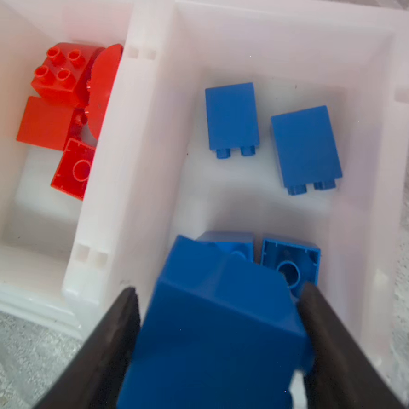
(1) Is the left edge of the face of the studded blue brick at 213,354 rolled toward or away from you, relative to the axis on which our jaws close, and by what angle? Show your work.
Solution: Normal (right, down, forward): x=-0.14, y=0.14, z=-0.98
Line between the fingertips: x=1.00, y=0.00, z=-0.03
Result: away from me by 6 degrees
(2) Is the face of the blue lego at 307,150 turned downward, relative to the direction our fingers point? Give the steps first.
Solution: Normal (right, down, forward): x=-0.18, y=0.03, z=-0.98
Fingers: x=0.02, y=-0.64, z=0.76
Result: no
